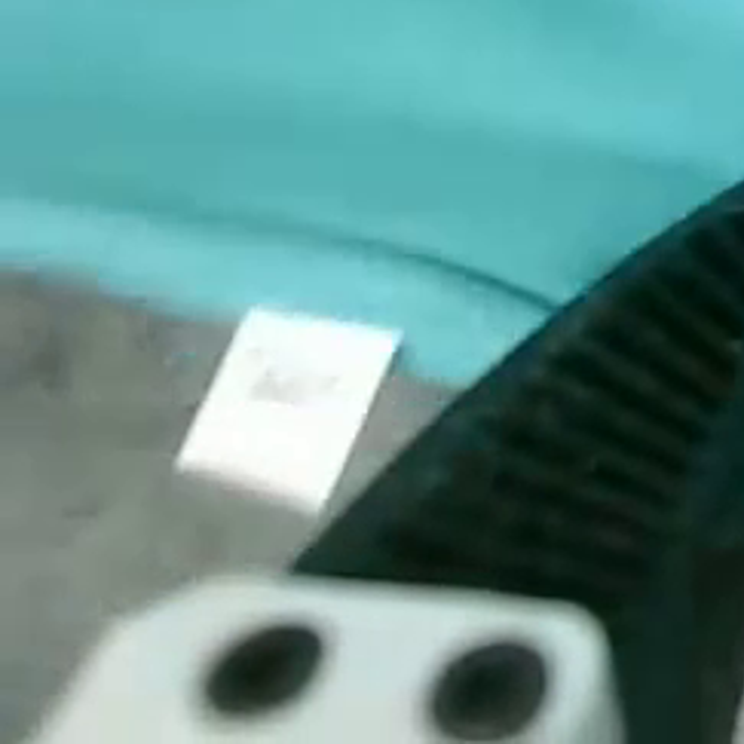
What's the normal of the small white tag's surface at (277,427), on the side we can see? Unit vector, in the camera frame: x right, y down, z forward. x=-0.38, y=0.66, z=-0.64
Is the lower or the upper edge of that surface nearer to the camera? upper
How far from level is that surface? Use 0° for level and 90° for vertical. 3°
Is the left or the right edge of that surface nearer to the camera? right
